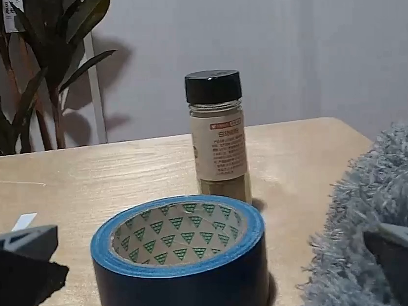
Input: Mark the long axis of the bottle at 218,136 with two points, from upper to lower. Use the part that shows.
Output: 211,69 and 225,204
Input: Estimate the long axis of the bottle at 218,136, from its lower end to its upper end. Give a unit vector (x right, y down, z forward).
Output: x=-0.11, y=-0.95, z=-0.29
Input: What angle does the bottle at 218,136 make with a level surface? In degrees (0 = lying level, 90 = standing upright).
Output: 90°
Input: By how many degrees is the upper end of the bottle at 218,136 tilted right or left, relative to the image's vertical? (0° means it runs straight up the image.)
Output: 6° left
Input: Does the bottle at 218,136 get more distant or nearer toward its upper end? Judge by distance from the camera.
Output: nearer
